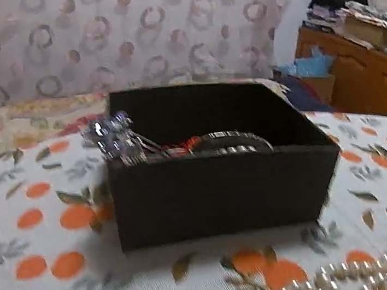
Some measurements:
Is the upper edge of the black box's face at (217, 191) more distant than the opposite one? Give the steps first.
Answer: Normal (right, down, forward): (0.22, 0.46, -0.86)
Result: Nope
